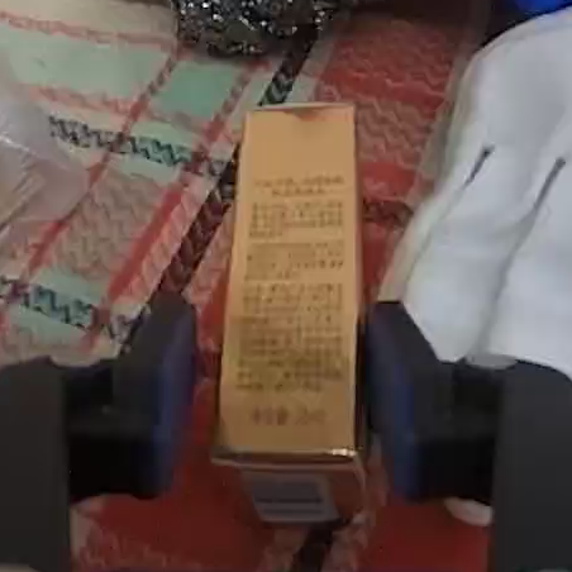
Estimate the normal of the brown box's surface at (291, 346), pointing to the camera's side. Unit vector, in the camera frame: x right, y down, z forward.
[-0.14, -0.58, -0.81]

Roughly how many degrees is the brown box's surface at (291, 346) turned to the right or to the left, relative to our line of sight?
9 degrees left.

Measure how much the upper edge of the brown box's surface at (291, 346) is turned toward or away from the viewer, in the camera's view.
32 degrees away.

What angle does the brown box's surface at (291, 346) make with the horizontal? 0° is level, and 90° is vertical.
3 degrees.

